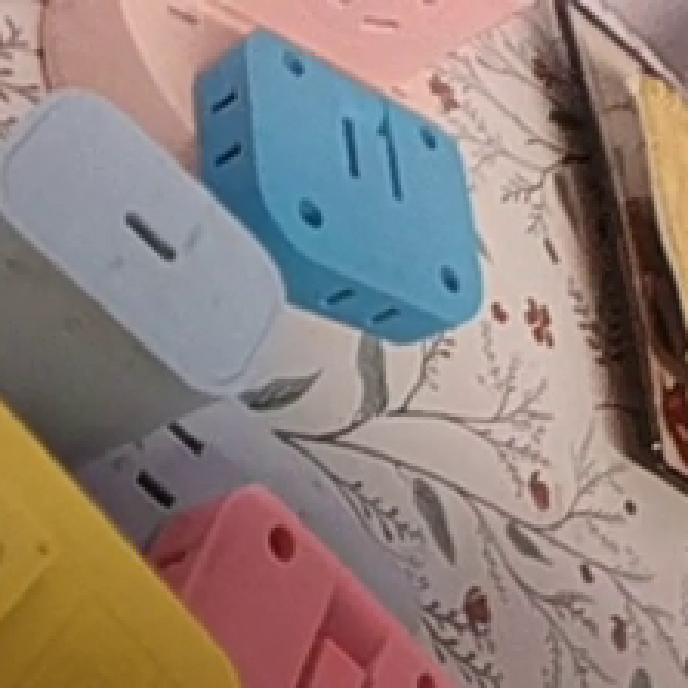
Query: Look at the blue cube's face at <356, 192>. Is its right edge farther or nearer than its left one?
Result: Farther
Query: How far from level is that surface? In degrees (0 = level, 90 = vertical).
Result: 1 deg
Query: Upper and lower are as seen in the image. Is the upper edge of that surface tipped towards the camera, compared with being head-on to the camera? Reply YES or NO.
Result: NO
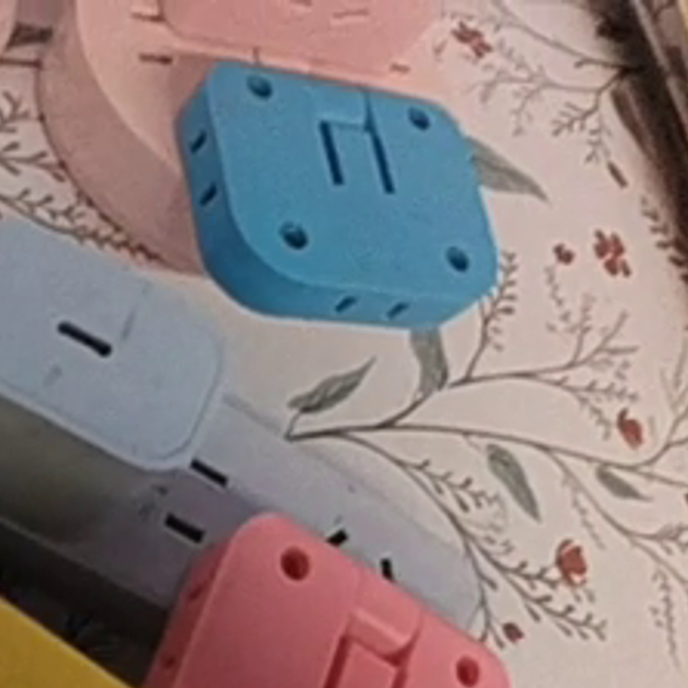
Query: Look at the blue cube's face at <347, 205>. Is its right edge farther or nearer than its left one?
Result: Farther
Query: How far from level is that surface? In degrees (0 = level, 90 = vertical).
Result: 1 deg
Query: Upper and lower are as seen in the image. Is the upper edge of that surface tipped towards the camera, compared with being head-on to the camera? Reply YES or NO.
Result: NO
